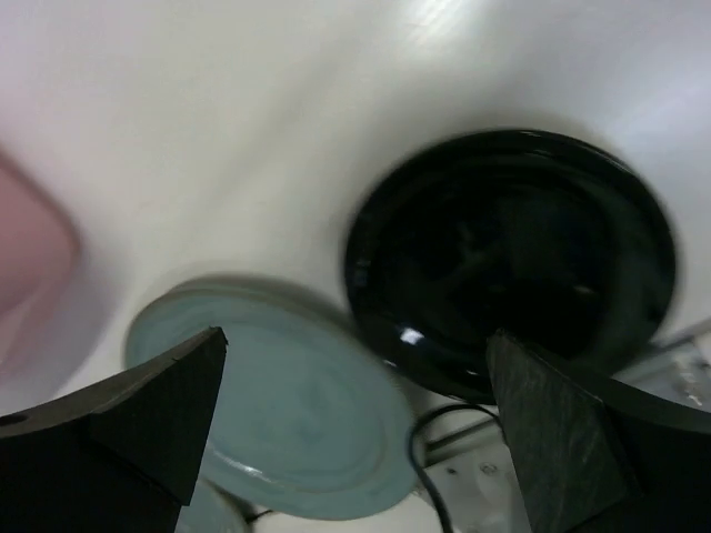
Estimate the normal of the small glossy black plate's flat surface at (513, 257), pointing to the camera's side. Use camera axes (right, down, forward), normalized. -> (-0.27, 0.48, -0.84)
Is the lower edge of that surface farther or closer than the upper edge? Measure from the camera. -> Farther.
